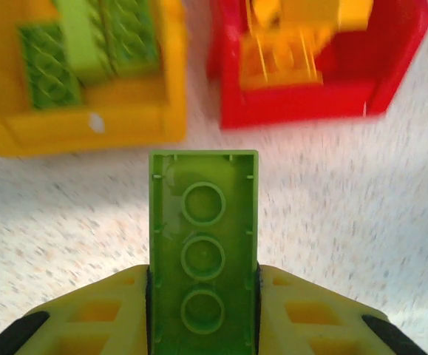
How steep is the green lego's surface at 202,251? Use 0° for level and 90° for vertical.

8°.

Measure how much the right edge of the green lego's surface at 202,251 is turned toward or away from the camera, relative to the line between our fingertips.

1° toward.

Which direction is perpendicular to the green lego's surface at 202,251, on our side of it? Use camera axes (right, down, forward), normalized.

(0.01, -0.06, -1.00)

